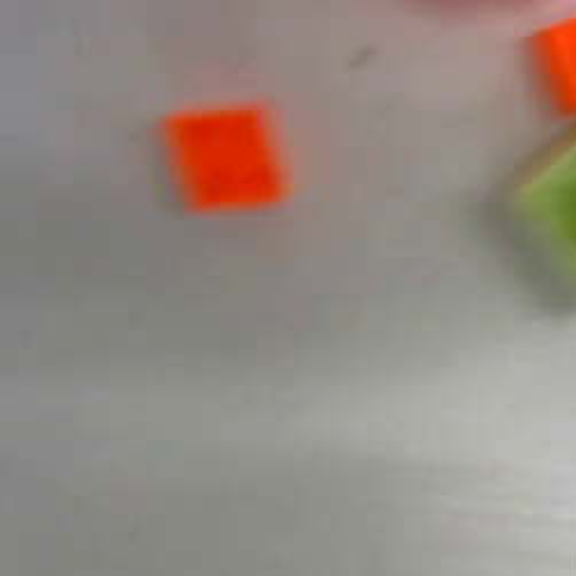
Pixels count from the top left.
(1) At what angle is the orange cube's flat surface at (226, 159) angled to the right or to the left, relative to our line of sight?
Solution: 7 degrees left.
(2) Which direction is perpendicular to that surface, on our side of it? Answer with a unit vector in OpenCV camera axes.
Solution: x=-0.09, y=0.14, z=-0.99
